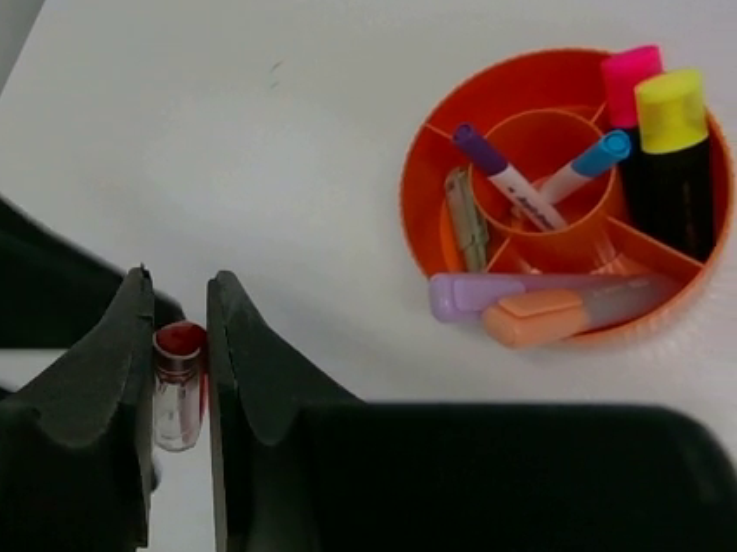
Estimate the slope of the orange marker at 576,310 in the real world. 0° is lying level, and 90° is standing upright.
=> 50°
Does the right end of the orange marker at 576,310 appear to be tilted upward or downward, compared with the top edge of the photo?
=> Up
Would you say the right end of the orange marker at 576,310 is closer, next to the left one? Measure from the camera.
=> No
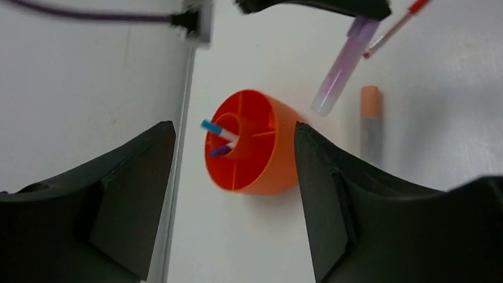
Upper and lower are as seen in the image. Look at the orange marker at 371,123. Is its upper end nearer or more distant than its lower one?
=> More distant
